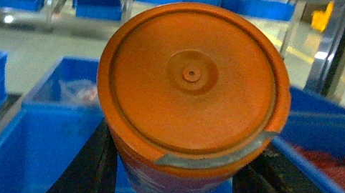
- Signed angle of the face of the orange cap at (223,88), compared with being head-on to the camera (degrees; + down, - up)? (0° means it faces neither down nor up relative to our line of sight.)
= -9
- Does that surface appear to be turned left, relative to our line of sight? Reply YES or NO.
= NO
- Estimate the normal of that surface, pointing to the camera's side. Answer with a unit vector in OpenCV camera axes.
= x=0.08, y=-0.12, z=-0.99
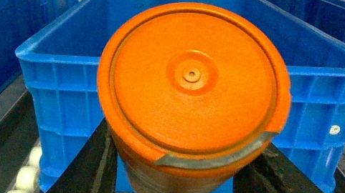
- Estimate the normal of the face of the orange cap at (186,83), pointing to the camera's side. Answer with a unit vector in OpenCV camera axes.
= x=0.08, y=-0.24, z=-0.97
